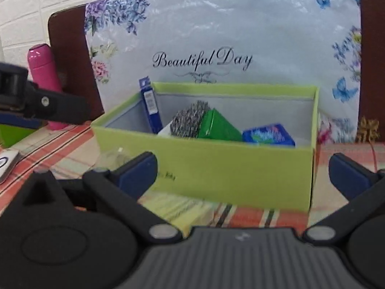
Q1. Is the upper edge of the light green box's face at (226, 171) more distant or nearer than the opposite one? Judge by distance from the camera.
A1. Nearer

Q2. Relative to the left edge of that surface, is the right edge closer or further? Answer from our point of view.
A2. Closer

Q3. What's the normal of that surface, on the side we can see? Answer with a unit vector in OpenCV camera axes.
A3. x=-0.41, y=0.58, z=-0.70

